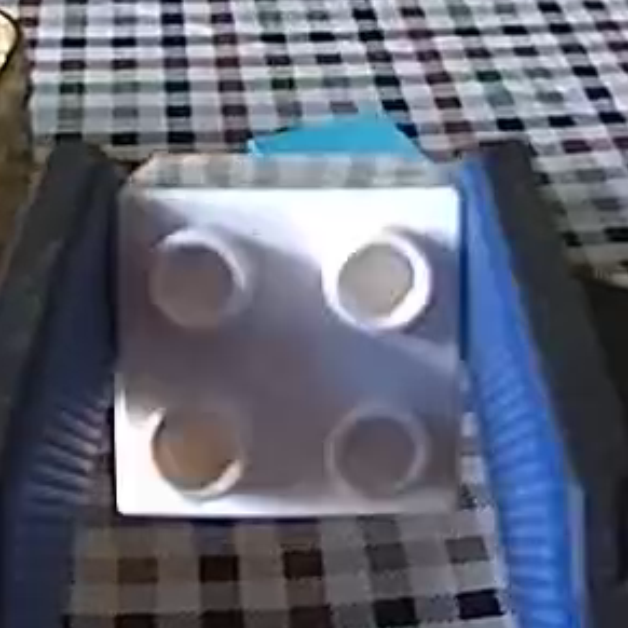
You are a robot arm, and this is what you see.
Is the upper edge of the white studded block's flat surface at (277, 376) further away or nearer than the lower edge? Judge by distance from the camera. Nearer.
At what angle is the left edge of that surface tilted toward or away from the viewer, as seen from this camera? Toward by 1°.
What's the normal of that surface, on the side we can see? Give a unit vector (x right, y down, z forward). x=0.04, y=0.36, z=-0.93
